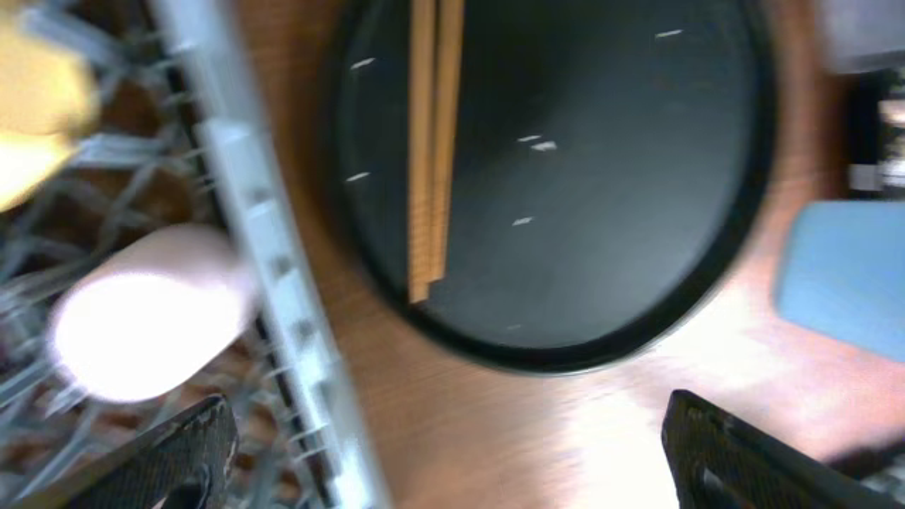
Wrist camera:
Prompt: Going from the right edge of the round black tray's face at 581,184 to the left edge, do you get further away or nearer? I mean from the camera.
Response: Nearer

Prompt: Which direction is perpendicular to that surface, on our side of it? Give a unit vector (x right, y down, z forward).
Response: [0.23, 0.19, -0.95]

